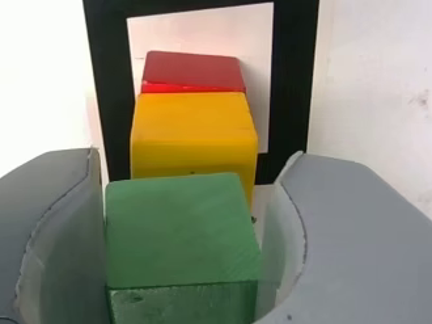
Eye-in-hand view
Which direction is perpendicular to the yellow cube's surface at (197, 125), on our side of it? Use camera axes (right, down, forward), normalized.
(0.05, -0.82, -0.57)
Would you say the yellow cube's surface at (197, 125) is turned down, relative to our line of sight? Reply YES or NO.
NO
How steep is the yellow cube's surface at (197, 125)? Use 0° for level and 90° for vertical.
84°.
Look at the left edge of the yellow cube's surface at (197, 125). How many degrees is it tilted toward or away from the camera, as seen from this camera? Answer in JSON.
{"direction": "toward", "degrees": 3}
